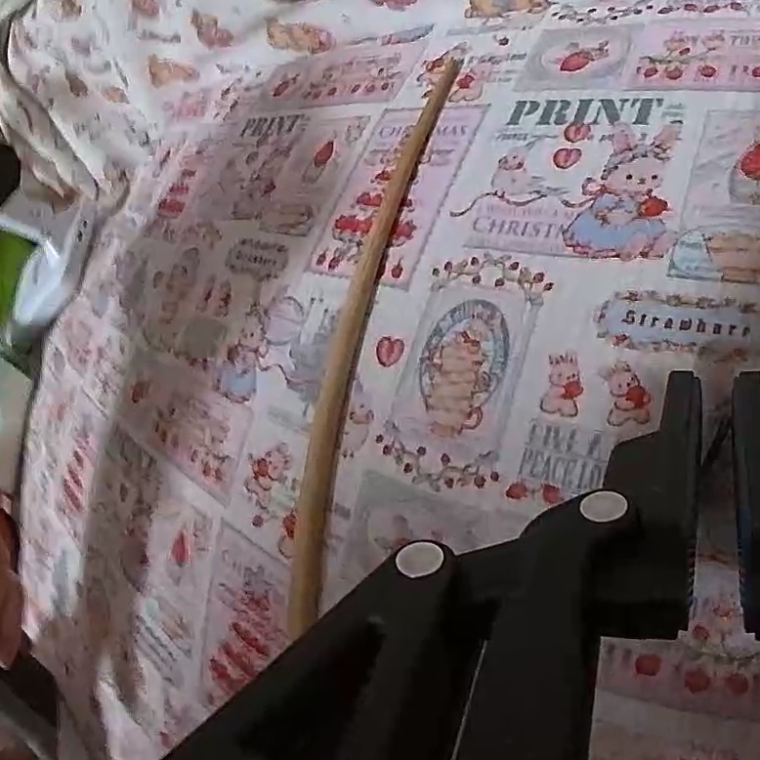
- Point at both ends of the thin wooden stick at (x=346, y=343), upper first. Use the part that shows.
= (x=451, y=58) and (x=299, y=640)
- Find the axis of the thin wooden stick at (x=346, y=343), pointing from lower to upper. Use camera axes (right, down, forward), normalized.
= (0.25, -0.95, 0.20)
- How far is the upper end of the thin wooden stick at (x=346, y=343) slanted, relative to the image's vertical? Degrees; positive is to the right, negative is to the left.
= 15
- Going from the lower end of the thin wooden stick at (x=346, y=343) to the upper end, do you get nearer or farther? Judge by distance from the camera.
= farther
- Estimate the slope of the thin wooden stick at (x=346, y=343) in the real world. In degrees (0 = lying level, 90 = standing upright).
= 0°
